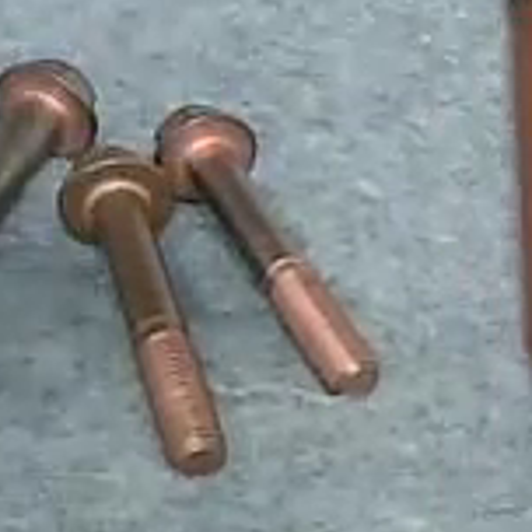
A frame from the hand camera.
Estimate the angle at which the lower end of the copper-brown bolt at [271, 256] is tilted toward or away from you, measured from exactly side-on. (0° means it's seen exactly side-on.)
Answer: 44 degrees toward me
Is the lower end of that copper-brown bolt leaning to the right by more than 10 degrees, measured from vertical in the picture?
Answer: Yes
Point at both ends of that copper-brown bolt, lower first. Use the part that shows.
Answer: [363, 395] and [175, 110]
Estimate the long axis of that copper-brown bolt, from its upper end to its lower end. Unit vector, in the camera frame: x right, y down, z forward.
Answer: (0.39, 0.62, -0.69)
